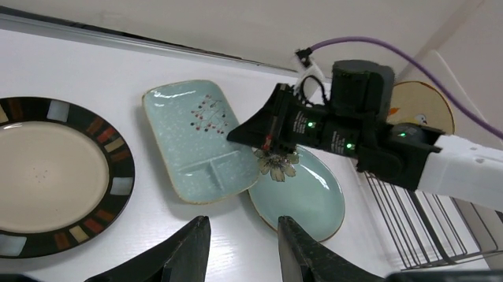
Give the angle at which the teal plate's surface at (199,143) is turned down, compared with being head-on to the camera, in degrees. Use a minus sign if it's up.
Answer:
-32
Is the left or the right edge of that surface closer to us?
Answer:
Left
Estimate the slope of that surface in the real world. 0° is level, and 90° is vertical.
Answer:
9 degrees
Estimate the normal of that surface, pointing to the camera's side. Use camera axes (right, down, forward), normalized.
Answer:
[0.32, -0.52, -0.79]
